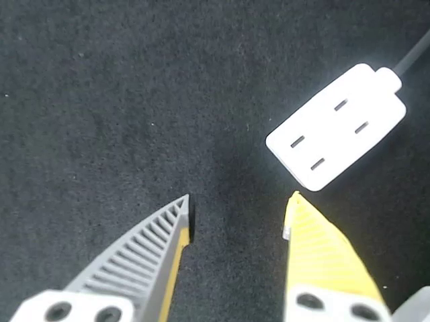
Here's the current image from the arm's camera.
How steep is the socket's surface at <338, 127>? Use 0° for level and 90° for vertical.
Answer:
2°
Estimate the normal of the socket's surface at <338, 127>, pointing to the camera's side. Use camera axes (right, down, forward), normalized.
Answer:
[-0.06, 0.06, -1.00]
